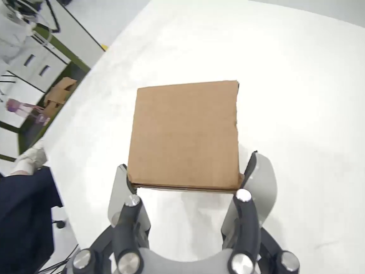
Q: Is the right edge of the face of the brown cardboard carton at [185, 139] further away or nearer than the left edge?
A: Nearer
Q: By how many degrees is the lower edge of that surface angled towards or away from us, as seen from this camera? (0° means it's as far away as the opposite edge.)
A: 20 degrees towards
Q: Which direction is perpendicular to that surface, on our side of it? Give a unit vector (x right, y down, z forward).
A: (-0.19, -0.35, -0.92)
